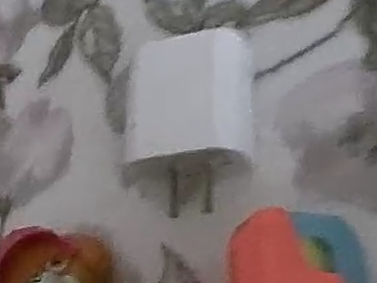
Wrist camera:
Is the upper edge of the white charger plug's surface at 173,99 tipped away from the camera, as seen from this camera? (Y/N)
Y

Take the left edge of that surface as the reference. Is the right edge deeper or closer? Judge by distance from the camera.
Closer.

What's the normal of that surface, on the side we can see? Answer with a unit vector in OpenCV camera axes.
[-0.39, -0.33, -0.86]

